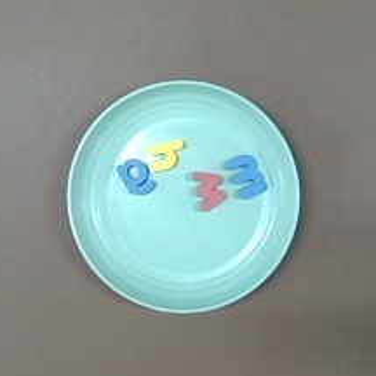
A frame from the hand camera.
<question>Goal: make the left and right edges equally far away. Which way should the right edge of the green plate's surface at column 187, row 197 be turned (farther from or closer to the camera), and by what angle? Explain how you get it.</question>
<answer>Normal (right, down, forward): x=-0.03, y=0.04, z=-1.00
Result: Turn it 2 degrees farther from the camera.</answer>
